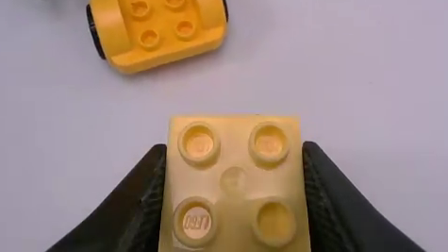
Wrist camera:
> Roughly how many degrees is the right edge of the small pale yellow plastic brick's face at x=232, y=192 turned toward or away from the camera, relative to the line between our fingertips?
3° away
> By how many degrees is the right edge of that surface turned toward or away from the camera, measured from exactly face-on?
2° away
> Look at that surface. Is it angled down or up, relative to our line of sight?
up
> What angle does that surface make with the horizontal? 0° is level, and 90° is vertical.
3°
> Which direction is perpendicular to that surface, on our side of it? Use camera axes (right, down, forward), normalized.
[0.01, -0.30, -0.95]
